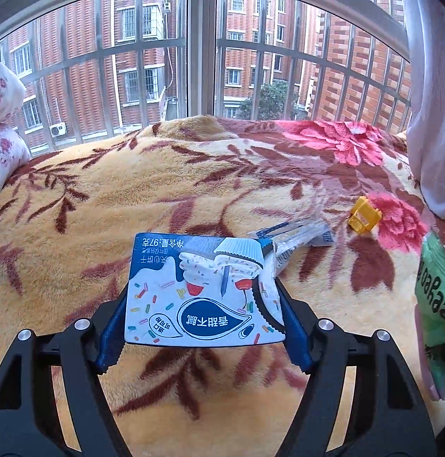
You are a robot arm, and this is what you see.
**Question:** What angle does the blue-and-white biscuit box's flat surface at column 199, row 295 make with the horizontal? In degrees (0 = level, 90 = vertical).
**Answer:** 9°

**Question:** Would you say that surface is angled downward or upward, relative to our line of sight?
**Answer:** Up

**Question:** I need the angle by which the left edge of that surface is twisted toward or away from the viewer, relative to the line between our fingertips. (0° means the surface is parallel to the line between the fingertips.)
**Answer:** Toward by 4°

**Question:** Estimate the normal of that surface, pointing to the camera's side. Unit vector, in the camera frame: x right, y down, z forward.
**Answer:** [0.15, -0.54, -0.82]

